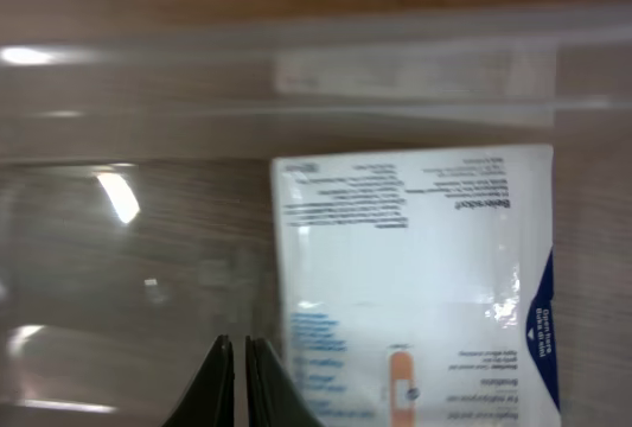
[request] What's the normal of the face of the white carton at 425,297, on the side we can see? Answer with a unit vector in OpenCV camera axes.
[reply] (-0.04, -0.01, -1.00)
